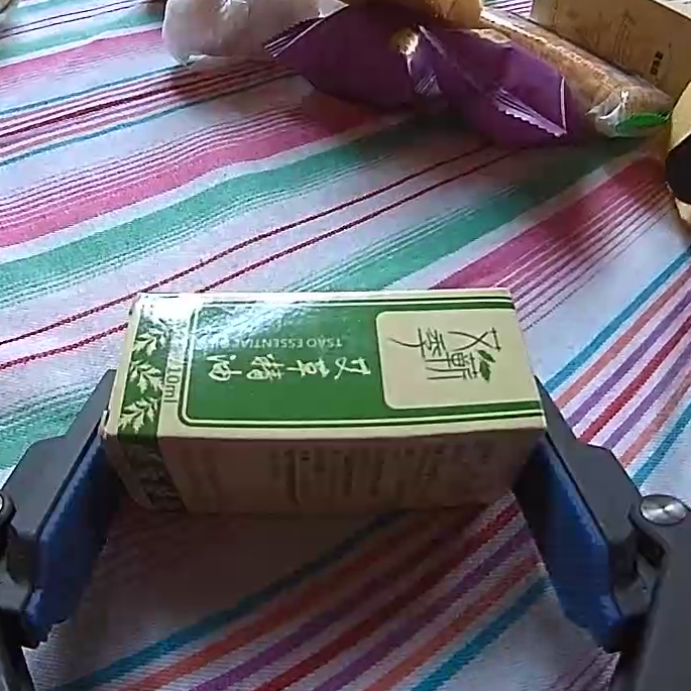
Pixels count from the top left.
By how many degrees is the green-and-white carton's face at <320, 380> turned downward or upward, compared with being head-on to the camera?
upward by 34°
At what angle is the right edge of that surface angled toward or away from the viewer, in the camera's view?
away from the viewer by 1°
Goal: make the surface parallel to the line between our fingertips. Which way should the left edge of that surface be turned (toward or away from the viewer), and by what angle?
0°
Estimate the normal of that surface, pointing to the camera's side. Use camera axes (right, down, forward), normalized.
[0.04, -0.60, -0.80]
